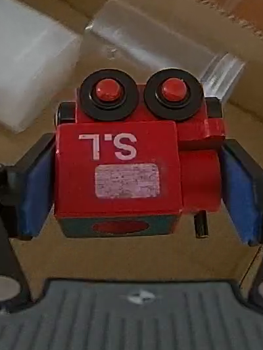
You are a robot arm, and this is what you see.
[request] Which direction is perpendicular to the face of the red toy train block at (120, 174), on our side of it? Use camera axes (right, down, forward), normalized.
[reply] (0.04, -0.24, -0.97)
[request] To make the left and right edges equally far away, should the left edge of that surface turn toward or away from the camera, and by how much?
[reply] turn it 1 degree away from the camera
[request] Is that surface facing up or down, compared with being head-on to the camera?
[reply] up
